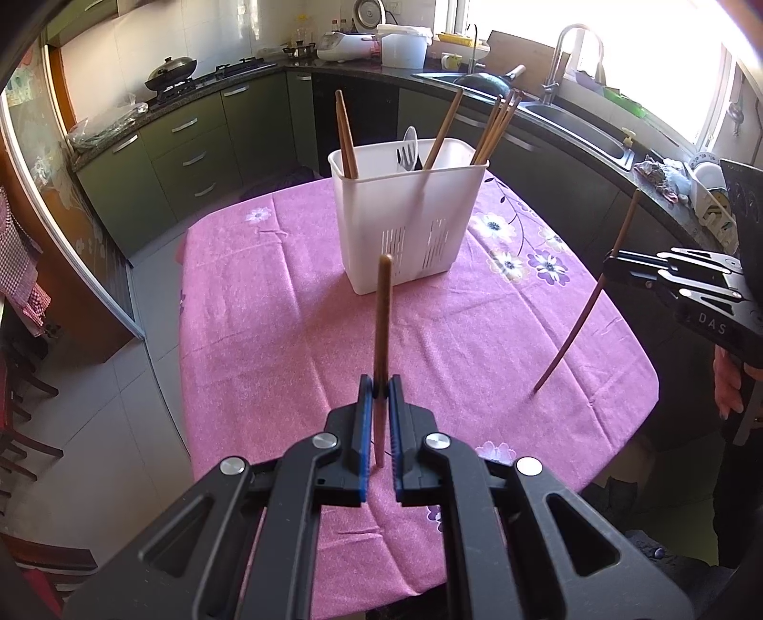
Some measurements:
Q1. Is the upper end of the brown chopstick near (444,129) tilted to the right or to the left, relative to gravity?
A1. to the right

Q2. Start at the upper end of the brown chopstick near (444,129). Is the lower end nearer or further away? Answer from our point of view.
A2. further away

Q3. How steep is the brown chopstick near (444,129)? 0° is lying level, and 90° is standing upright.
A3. 77 degrees

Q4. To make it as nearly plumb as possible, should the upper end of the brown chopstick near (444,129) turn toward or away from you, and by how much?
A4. turn it 3 degrees toward me

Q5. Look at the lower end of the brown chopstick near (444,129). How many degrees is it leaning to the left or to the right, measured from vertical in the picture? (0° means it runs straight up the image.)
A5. 24 degrees to the left

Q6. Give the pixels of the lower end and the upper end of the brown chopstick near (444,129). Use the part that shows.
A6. (426,170) and (462,88)

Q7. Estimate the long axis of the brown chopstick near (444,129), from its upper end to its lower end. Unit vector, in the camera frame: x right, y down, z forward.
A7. [-0.27, 0.54, 0.80]

